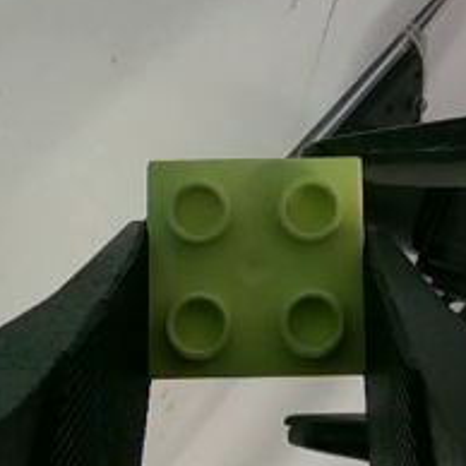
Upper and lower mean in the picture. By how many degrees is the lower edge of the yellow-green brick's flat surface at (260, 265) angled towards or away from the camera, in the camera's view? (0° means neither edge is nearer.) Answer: 0 degrees
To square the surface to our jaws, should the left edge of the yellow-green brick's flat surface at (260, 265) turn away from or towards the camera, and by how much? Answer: turn it away from the camera by 4 degrees
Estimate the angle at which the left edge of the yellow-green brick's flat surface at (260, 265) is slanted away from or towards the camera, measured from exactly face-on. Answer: towards the camera by 2 degrees
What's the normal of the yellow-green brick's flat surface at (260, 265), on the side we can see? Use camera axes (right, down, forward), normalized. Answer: [0.00, -0.04, -1.00]
